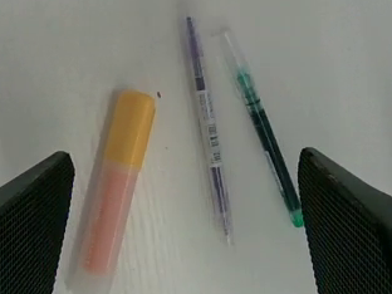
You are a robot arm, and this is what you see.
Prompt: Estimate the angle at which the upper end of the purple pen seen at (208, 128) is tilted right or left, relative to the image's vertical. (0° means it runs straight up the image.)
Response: 10 degrees left

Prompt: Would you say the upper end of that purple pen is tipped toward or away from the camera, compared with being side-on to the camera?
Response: toward

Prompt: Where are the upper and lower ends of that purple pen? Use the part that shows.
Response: (188, 16) and (228, 243)

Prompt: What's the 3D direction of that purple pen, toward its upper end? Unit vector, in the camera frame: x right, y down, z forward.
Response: [-0.17, -0.97, -0.18]

